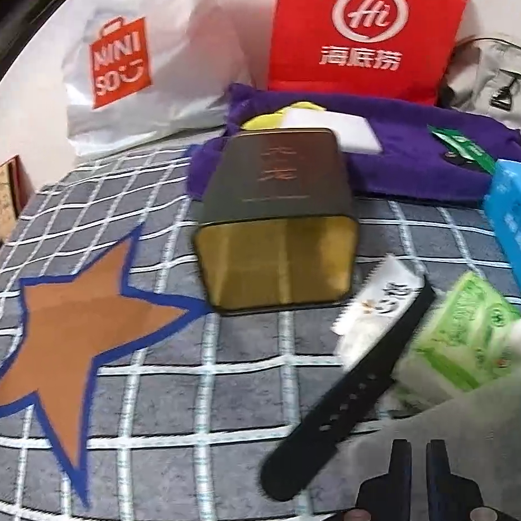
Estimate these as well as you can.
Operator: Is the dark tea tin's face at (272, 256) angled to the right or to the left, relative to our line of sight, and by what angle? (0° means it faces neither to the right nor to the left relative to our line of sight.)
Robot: To the left by 1 degree
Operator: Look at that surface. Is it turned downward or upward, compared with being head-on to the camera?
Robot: Downward
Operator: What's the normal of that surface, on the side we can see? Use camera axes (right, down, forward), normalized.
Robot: x=-0.03, y=0.67, z=-0.74
